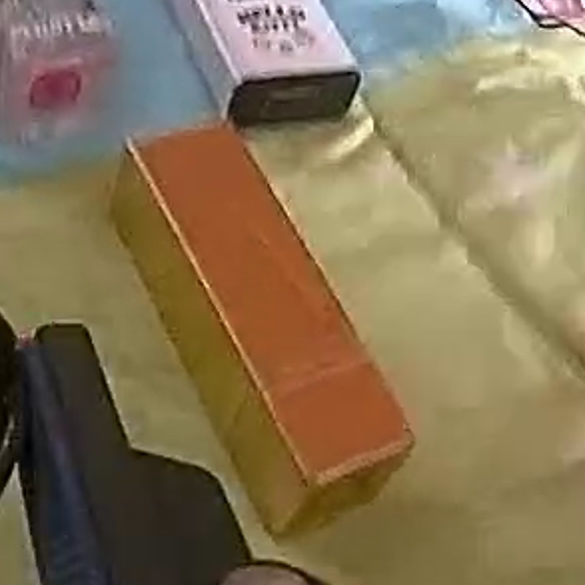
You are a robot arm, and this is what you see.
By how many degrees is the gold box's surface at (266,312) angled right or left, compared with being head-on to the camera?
16° right
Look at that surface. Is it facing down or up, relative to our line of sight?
Up
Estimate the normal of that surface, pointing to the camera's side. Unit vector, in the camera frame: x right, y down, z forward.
(0.25, -0.54, -0.80)
